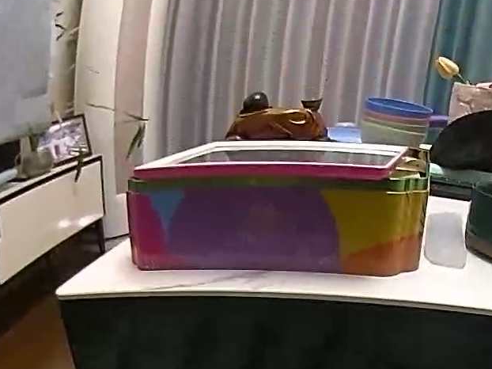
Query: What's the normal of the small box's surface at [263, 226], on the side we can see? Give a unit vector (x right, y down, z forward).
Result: [-0.34, 0.20, -0.92]
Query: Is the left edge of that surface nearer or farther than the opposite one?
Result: Farther
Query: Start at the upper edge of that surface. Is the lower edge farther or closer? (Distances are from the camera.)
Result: Farther
